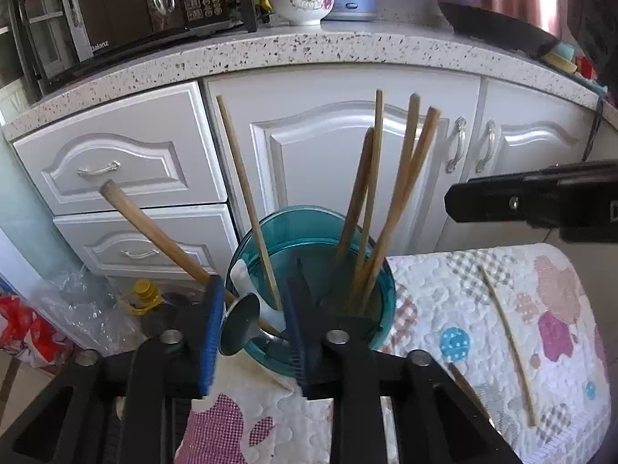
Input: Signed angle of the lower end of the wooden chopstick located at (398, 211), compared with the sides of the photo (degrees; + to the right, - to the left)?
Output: -22
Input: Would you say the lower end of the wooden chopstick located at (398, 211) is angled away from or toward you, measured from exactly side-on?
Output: away
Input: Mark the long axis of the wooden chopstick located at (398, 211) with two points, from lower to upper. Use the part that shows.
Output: (352, 310) and (432, 107)
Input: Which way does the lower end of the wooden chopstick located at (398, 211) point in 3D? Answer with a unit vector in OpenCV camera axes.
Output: x=-0.26, y=0.84, z=0.47
